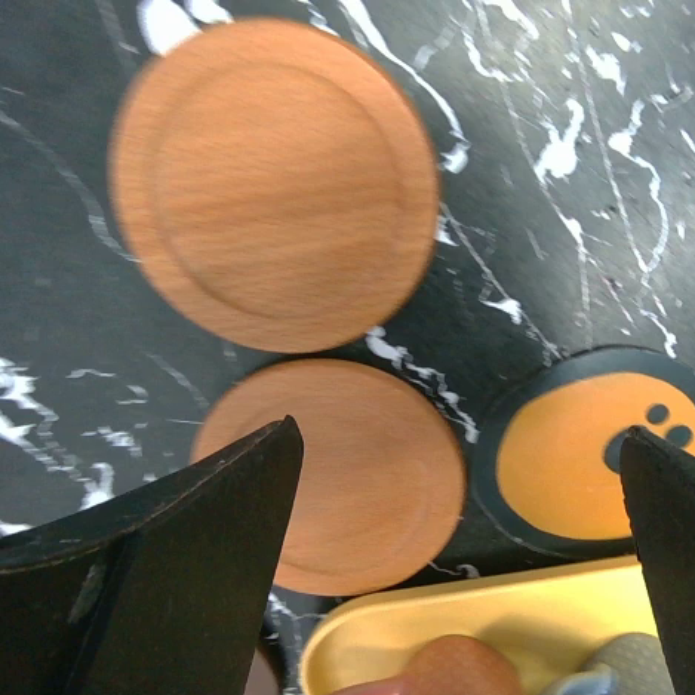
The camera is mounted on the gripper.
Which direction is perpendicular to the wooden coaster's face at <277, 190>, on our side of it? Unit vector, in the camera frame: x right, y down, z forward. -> (-0.15, 0.32, -0.94)
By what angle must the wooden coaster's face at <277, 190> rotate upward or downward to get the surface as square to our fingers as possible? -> turn it downward by 30 deg
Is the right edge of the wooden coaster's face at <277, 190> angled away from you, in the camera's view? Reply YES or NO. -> NO
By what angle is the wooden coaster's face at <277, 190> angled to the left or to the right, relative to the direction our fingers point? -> to the right by 3 deg
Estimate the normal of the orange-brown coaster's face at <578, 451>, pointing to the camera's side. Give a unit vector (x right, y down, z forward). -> (-0.15, 0.33, -0.93)
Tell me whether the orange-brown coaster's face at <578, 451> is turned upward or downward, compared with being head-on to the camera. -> downward
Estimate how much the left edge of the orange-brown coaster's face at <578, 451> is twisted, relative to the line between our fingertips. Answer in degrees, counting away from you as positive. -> -3
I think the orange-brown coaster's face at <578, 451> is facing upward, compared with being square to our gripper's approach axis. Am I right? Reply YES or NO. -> YES
